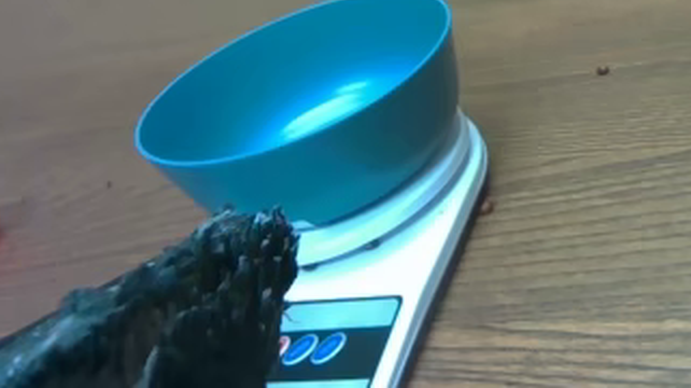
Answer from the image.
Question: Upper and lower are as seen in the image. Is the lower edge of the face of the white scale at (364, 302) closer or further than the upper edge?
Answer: closer

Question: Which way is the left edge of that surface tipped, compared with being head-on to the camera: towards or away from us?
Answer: away

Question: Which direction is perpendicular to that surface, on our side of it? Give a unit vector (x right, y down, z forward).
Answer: x=-0.40, y=-0.70, z=-0.59

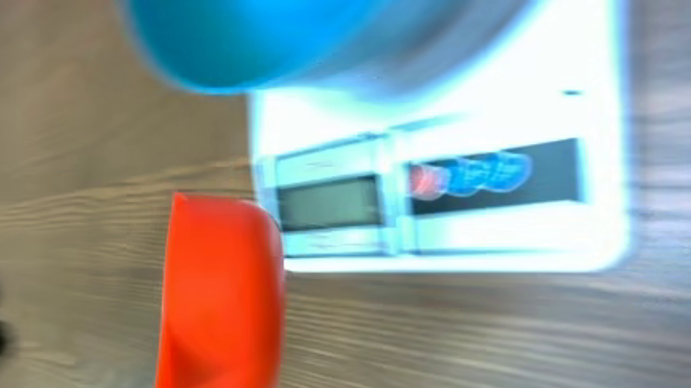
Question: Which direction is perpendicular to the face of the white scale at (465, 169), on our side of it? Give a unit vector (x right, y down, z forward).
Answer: x=-0.53, y=0.05, z=-0.85

